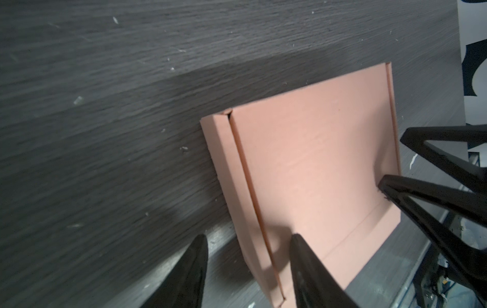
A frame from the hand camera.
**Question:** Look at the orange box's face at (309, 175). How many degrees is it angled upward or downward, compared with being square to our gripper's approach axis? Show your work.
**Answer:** Normal (right, down, forward): [0.45, 0.08, -0.89]
Fingers: [0.01, -0.48, 0.88]
Result: Up by 24 degrees

